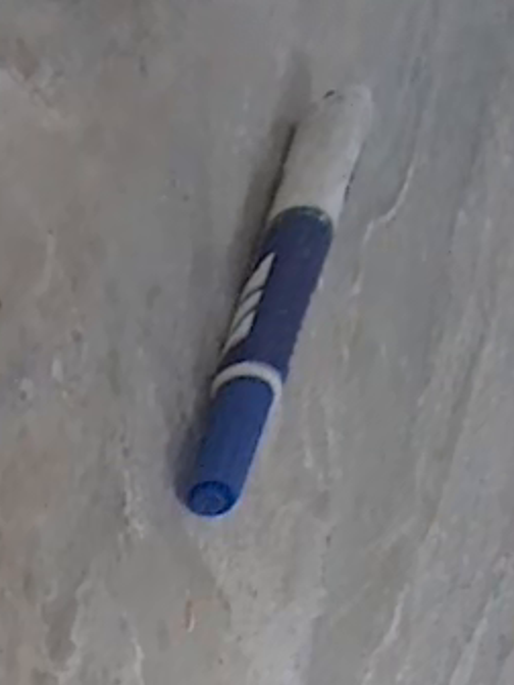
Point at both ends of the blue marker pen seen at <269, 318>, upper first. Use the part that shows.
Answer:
<345, 88> and <204, 517>
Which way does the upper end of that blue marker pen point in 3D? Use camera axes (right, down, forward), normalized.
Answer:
(0.16, -0.72, 0.67)
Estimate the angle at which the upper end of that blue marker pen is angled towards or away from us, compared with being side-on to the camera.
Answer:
away by 43 degrees
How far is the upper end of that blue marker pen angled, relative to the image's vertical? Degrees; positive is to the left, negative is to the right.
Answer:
-18
